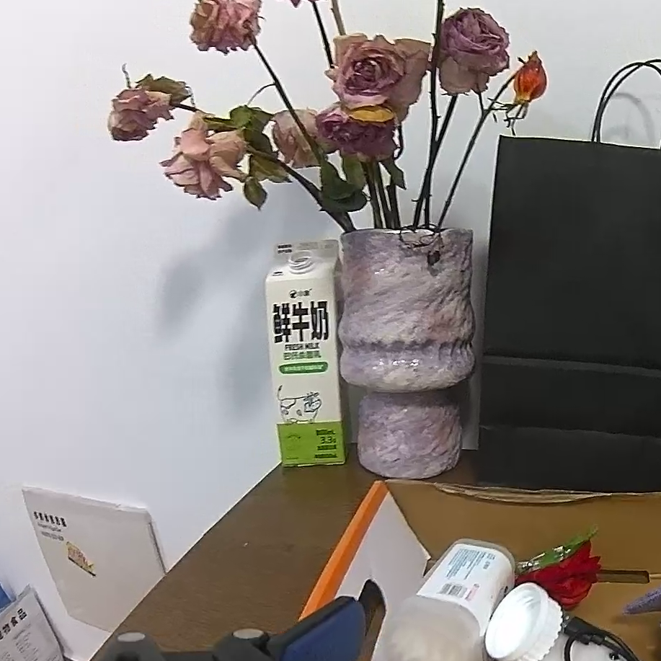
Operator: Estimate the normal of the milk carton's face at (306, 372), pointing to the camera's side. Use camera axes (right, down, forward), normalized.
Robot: [-0.18, 0.15, -0.97]
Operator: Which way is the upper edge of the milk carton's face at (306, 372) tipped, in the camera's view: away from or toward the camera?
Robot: Toward the camera
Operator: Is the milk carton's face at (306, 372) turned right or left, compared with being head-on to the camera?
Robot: Left
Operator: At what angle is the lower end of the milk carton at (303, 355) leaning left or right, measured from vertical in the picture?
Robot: 4 degrees right
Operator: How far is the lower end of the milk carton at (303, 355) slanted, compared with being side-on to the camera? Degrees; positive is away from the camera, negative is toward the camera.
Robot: 10
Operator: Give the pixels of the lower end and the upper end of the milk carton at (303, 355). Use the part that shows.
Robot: (314, 467) and (298, 242)
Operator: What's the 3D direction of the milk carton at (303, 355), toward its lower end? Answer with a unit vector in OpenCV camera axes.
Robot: [0.07, 0.99, 0.13]
